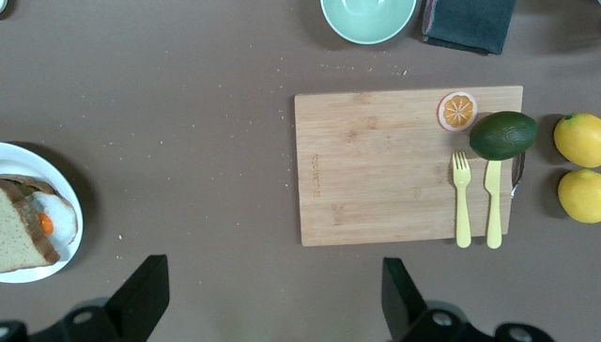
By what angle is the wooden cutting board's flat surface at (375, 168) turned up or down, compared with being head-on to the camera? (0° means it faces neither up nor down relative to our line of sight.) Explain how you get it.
Normal (right, down, forward): [0.02, 0.33, -0.94]
Result: Down by 19°

